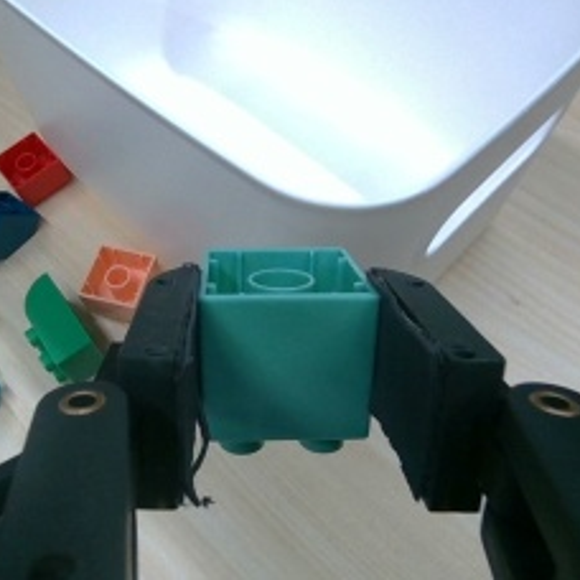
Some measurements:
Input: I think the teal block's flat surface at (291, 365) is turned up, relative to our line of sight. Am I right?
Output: no
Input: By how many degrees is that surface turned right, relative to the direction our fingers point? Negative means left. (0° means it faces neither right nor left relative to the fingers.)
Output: 1
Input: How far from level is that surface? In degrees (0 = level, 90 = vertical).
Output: 46°
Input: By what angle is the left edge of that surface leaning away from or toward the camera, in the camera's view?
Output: toward the camera by 7°
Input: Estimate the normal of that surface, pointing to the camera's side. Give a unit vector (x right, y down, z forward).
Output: [0.11, 0.29, -0.95]
